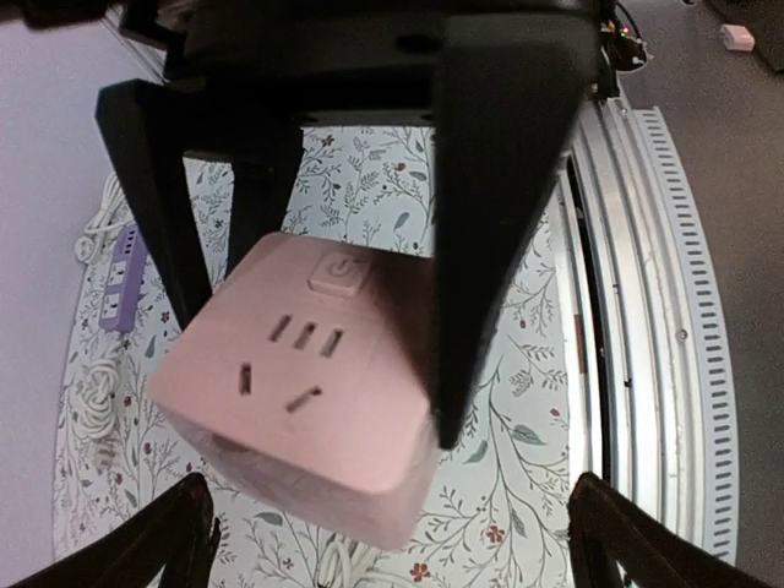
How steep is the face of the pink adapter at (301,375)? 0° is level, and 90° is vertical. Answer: 21°
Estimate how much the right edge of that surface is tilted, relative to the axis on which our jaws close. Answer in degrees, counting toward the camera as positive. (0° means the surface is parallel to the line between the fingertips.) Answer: 3
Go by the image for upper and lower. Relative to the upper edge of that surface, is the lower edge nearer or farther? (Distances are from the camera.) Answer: nearer
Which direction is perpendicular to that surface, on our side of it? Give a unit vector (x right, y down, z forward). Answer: (-0.04, -0.60, -0.80)
